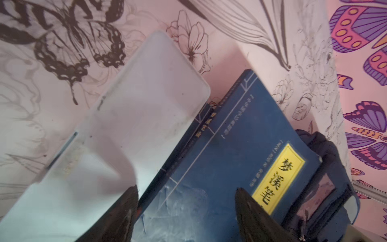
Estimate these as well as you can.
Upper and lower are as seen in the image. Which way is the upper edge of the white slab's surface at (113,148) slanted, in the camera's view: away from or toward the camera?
Toward.
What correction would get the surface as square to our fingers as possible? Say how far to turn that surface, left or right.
Turn it 28 degrees left.
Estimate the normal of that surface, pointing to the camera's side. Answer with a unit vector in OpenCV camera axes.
[0.52, 0.21, -0.83]
